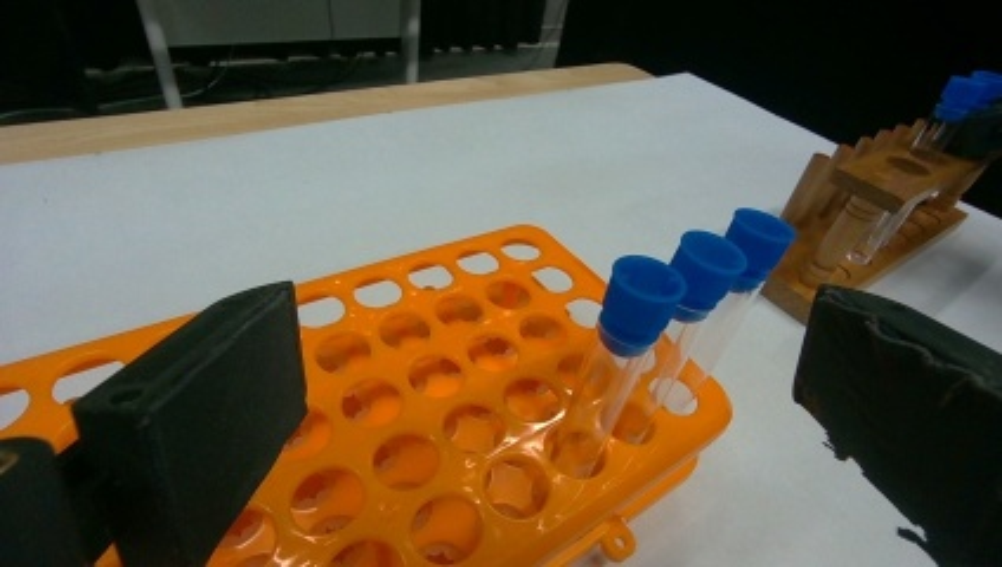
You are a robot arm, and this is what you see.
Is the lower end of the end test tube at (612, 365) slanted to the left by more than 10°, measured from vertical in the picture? yes
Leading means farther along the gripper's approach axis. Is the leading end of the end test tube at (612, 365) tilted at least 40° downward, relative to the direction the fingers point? yes
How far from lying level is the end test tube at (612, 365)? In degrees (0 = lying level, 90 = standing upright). 87°
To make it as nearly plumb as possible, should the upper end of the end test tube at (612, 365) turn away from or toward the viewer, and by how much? turn it away from the viewer by 3°
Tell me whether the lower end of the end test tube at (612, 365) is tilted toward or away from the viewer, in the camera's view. away
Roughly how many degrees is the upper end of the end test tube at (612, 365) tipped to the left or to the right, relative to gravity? left by 1°
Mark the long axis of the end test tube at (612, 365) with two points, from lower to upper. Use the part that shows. (566, 473) and (658, 260)
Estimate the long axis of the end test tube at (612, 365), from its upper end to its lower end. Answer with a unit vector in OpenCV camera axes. x=-0.12, y=0.72, z=0.68
